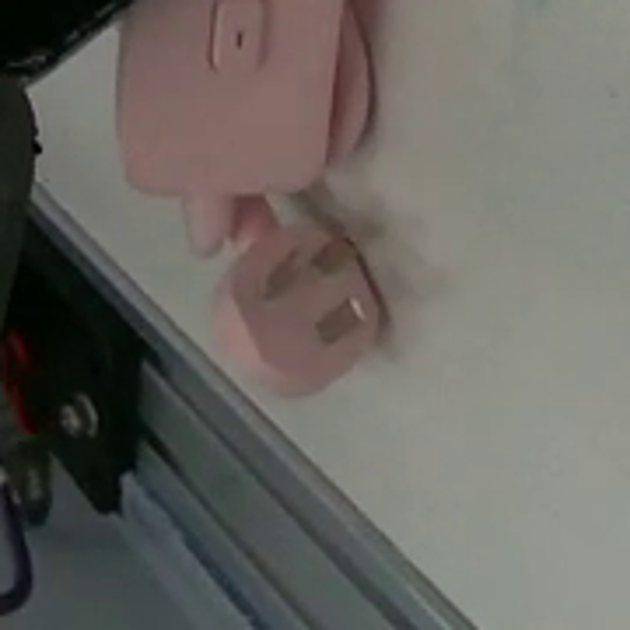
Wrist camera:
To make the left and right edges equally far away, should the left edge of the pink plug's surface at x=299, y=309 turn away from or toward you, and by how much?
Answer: Turn it away from me by 22°
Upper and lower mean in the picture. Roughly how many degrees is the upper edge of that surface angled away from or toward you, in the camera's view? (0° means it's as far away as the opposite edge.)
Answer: Away by 1°
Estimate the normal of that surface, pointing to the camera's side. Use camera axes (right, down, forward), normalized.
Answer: [0.38, -0.01, -0.92]
